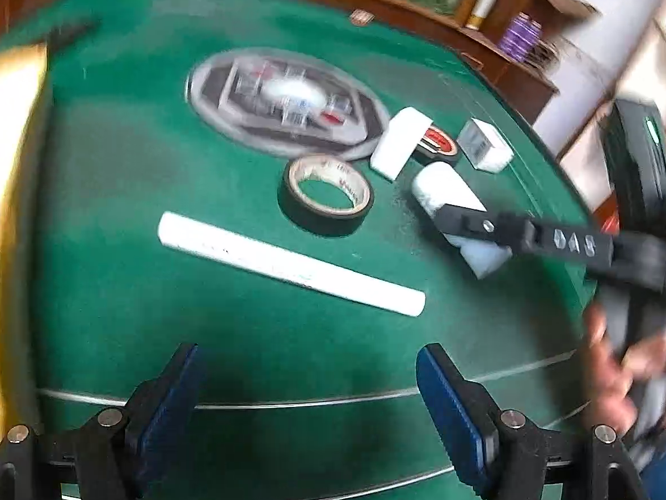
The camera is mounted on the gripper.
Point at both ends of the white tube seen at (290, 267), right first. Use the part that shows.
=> (424, 307) and (158, 225)
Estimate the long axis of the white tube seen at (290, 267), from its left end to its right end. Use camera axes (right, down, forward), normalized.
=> [0.94, 0.30, 0.16]
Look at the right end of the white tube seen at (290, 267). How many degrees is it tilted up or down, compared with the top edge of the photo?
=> down by 17 degrees
